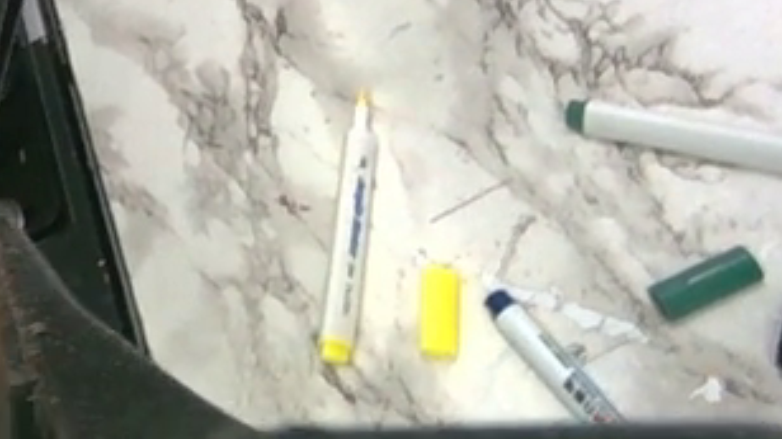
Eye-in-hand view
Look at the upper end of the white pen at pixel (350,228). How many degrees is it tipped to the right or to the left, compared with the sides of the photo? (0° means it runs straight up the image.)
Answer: right by 7°
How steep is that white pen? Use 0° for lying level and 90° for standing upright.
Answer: 2°
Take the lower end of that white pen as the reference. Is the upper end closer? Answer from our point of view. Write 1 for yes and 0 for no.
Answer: 0
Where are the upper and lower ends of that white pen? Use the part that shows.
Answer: (365,95) and (335,364)
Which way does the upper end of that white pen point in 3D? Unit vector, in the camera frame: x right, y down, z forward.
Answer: (0.10, -0.92, 0.39)
